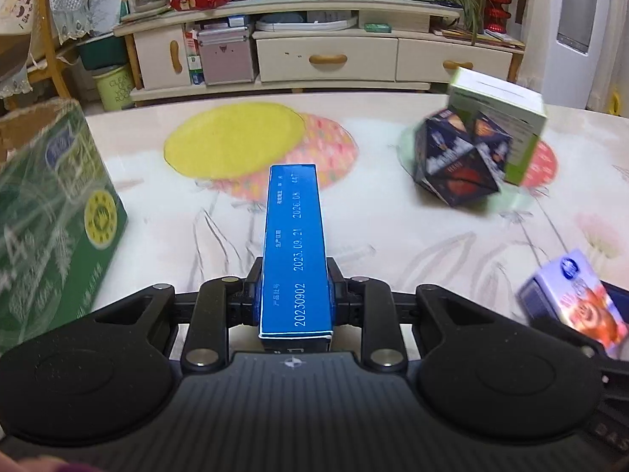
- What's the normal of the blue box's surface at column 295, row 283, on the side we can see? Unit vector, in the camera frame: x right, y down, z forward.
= x=-0.02, y=-0.74, z=-0.68
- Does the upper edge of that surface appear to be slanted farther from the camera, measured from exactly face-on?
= Yes
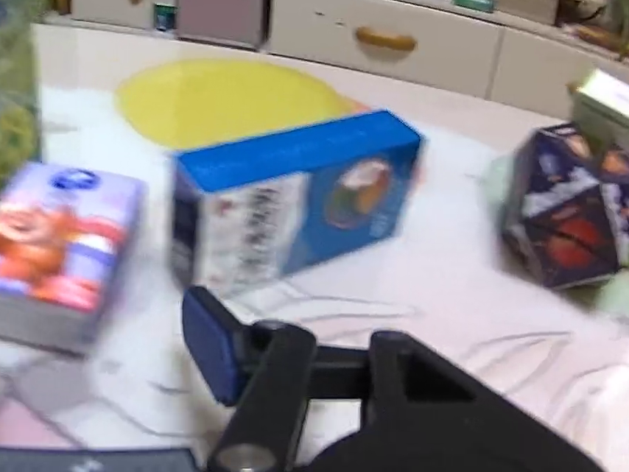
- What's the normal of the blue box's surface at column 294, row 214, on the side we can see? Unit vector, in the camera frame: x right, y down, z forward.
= x=0.56, y=0.61, z=-0.56
